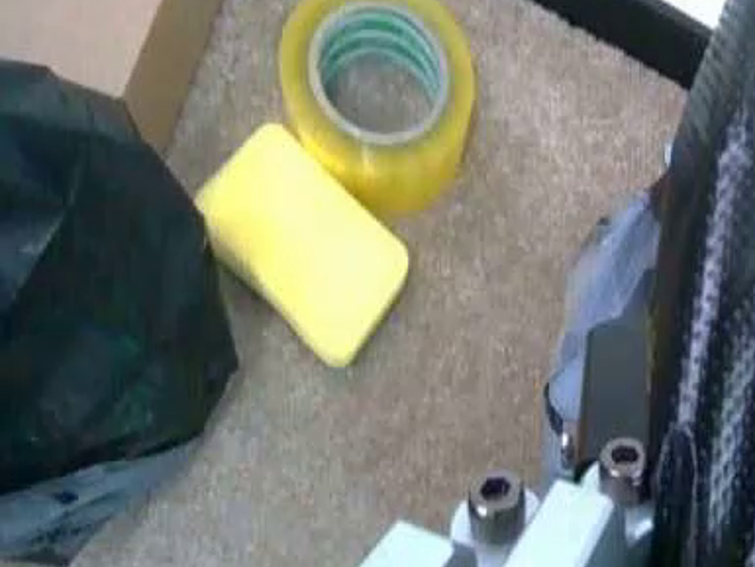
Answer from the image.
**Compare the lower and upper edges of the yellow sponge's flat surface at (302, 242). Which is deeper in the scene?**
the upper edge

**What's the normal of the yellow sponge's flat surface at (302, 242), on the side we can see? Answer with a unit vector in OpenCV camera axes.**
(-0.03, -0.31, -0.95)

